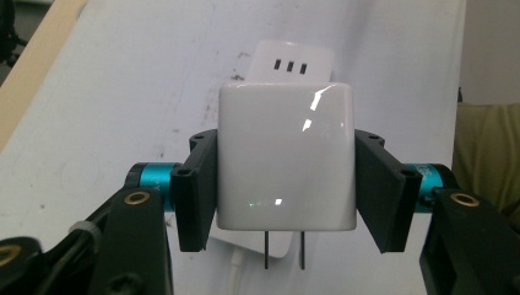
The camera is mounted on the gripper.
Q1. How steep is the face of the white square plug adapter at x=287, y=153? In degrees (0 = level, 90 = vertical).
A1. 16 degrees

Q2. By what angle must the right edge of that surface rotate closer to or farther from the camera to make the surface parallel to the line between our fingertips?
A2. turn it farther from the camera by 2 degrees

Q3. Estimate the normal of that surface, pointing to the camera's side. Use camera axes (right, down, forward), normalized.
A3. x=-0.03, y=-0.09, z=-1.00

